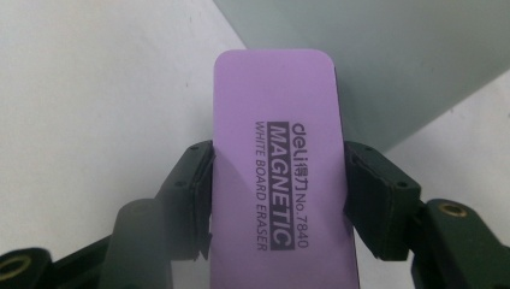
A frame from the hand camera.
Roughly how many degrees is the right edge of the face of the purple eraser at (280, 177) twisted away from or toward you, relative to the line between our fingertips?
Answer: Toward me by 2°
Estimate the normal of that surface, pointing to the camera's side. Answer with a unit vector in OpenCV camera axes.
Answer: x=-0.02, y=-0.24, z=-0.97
